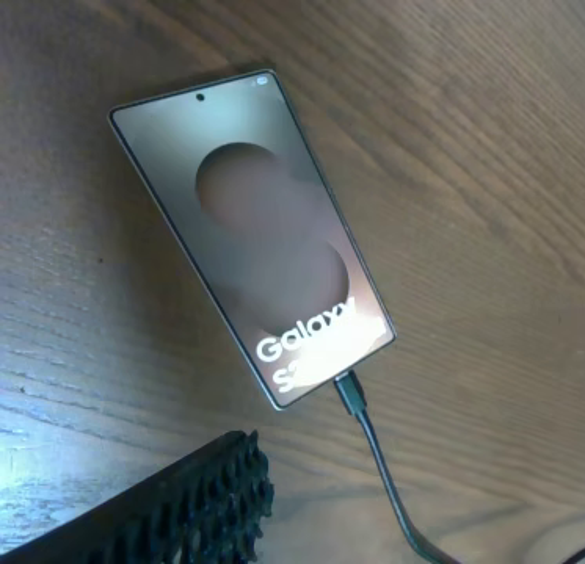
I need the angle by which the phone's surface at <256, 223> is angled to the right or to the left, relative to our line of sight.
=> To the right by 12 deg
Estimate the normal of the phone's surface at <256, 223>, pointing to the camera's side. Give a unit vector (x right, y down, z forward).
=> [0.27, 0.03, -0.96]
